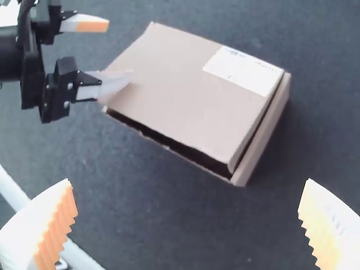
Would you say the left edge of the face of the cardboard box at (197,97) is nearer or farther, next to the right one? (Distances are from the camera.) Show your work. Normal (right, down, forward): x=-0.20, y=-0.44, z=-0.87
Result: Farther.
